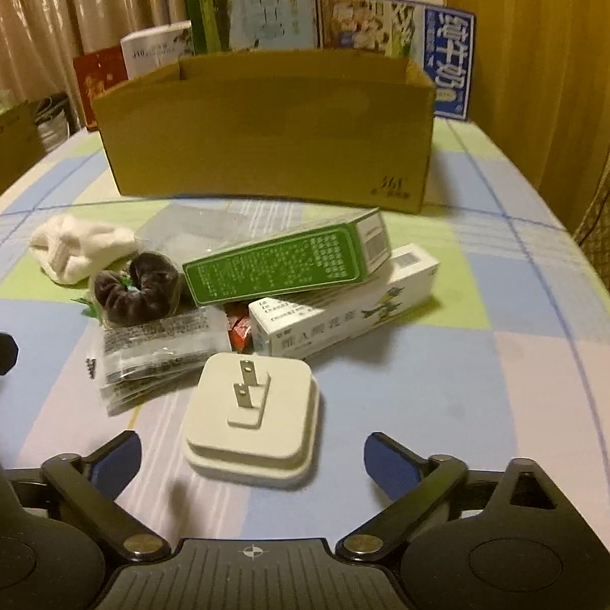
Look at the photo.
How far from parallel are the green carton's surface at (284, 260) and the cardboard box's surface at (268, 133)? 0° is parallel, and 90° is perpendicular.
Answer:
25 deg
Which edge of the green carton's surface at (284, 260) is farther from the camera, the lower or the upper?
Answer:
the lower edge
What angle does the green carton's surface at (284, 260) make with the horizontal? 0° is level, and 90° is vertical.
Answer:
67 deg
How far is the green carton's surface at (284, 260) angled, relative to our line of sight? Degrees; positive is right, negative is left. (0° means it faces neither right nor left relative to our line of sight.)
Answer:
-21
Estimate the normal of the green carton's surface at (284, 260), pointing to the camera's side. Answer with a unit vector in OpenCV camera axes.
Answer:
[-0.30, 0.35, -0.89]
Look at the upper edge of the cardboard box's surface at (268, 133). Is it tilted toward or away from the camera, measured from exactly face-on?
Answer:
toward the camera
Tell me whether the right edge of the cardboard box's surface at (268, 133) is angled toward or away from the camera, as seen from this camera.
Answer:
toward the camera
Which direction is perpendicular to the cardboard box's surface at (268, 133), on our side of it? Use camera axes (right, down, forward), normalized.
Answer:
[-0.18, 0.70, -0.69]
